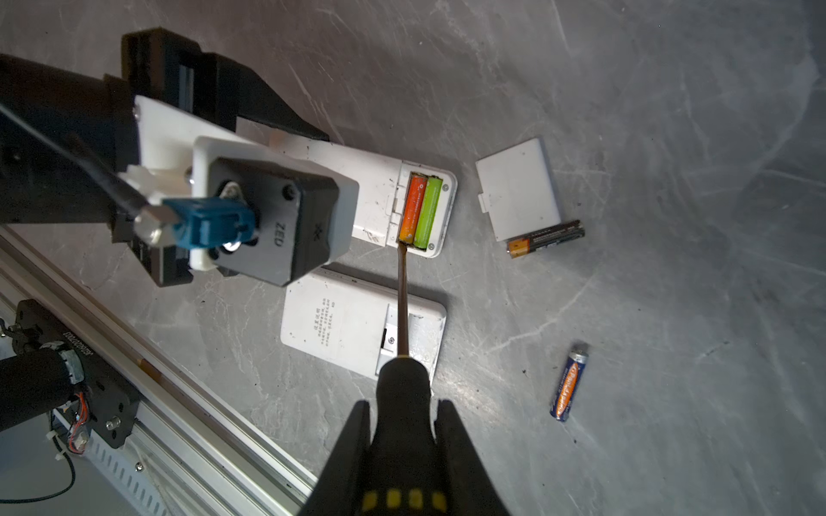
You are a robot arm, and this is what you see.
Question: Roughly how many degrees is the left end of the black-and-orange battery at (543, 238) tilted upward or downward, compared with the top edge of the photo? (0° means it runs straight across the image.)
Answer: down by 17 deg

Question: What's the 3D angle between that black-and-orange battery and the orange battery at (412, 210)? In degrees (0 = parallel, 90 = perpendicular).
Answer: 57 deg

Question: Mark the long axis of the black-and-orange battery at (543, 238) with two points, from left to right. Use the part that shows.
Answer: (507, 250) and (583, 226)

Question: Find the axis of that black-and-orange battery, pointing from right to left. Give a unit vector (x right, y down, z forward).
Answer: [-0.92, 0.29, 0.28]

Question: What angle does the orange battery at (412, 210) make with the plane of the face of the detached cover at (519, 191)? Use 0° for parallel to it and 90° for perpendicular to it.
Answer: 2 deg

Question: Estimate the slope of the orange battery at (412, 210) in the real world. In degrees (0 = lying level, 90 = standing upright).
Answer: 0 deg

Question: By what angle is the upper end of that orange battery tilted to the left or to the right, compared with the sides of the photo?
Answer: right by 12 deg

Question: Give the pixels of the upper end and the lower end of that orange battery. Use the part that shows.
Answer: (419, 174) and (404, 244)

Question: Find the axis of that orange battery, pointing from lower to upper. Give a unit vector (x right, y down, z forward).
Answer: [0.23, -0.96, -0.18]

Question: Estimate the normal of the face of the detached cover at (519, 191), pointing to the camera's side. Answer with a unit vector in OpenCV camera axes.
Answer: [-0.33, 0.13, -0.94]

